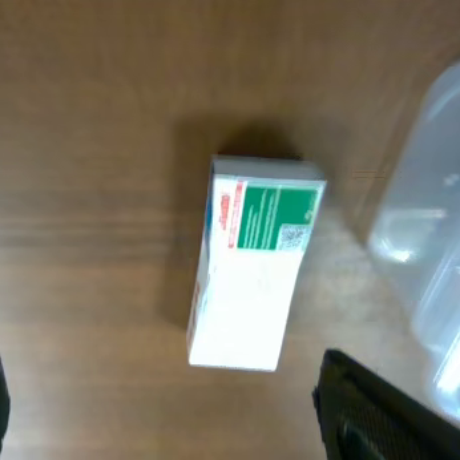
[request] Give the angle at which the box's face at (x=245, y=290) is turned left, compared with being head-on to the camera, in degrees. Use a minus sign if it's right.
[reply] -8
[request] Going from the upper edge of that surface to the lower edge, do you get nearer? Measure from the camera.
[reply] No
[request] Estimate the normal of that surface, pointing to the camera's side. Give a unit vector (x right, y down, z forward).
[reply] (0.09, 0.52, -0.85)
